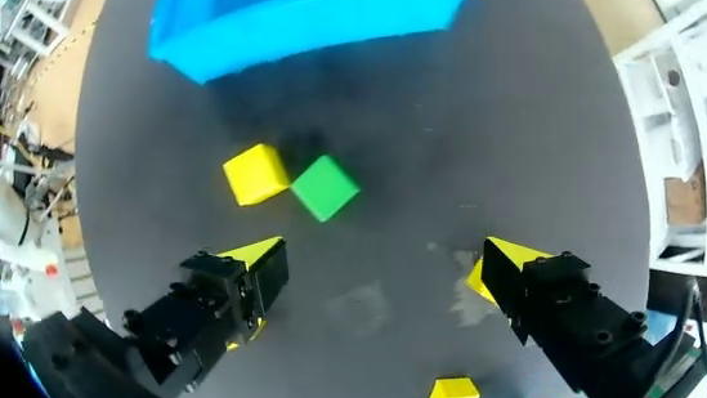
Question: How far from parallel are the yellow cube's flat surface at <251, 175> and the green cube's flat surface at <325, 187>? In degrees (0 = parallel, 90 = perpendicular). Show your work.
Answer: Normal (right, down, forward): x=-0.05, y=0.03, z=-1.00
Other normal: x=-0.05, y=0.06, z=-1.00
Result: 2°

